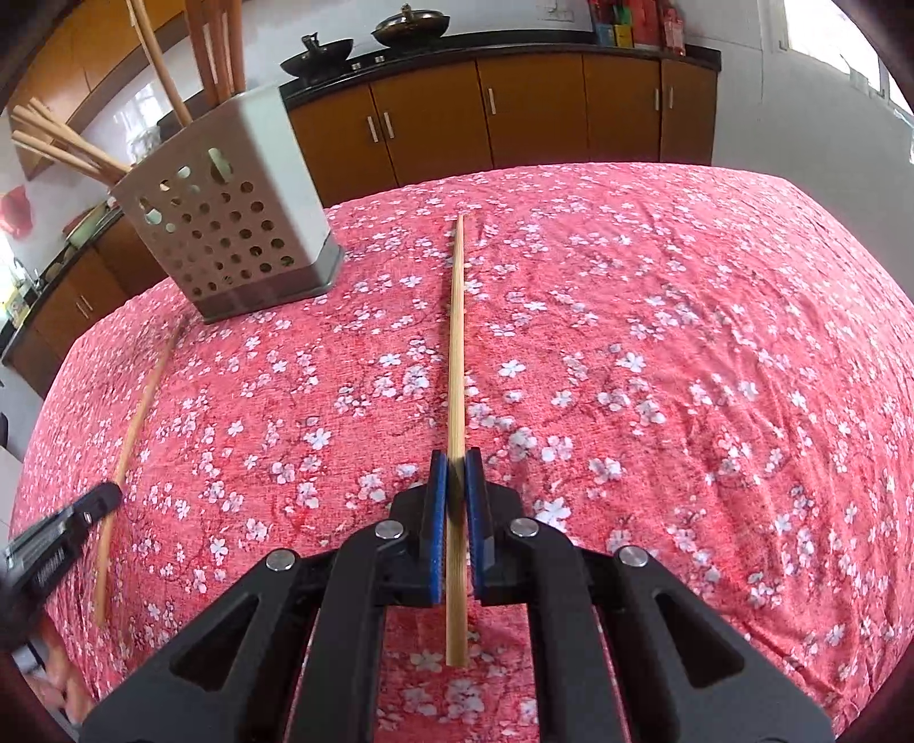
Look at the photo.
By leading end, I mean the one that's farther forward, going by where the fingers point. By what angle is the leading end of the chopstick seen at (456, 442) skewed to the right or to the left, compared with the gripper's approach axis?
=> 0 degrees
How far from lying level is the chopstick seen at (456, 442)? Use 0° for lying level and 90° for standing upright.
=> 2 degrees
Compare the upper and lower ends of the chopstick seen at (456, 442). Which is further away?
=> upper
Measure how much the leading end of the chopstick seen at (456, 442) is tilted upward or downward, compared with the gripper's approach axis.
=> up by 35 degrees
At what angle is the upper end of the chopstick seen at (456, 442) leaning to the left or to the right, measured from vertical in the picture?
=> 0 degrees
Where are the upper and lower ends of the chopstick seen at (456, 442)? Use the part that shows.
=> (457, 214) and (455, 666)
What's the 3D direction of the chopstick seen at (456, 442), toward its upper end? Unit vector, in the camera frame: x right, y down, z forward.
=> (0.00, -0.76, 0.65)
